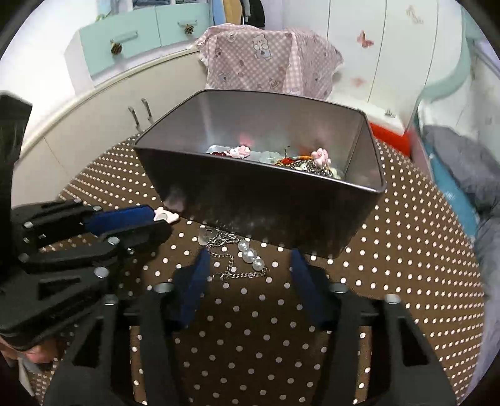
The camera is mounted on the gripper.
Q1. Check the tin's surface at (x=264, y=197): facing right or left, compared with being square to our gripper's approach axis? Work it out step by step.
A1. Normal (right, down, forward): (-0.35, 0.74, -0.58)
Fingers: (-0.01, -0.25, 0.97)
Result: Left.

